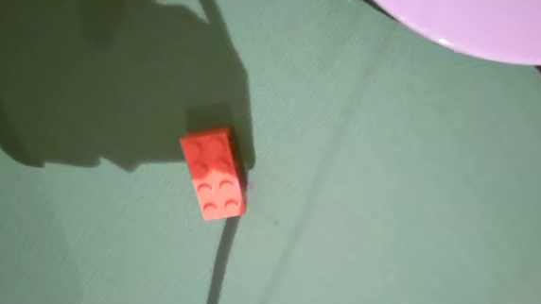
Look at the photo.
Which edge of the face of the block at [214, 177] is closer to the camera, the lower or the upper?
The upper edge
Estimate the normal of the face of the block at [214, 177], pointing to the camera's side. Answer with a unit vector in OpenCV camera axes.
(0.03, 0.23, -0.97)
